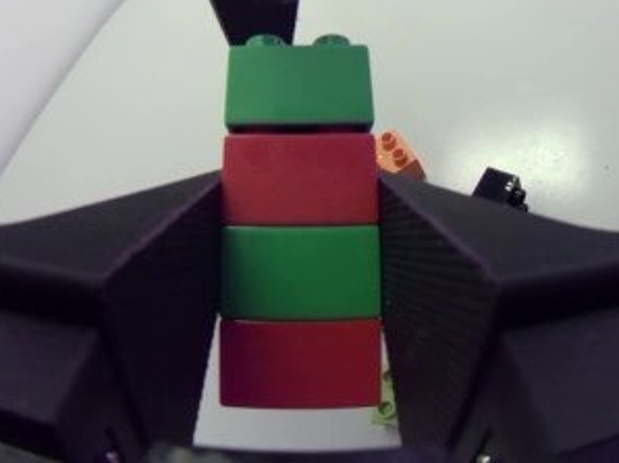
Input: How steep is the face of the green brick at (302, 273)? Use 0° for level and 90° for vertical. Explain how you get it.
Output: Normal (right, down, forward): x=0.04, y=0.09, z=-1.00
Up: x=-0.45, y=-0.45, z=-0.78
Result: 44°
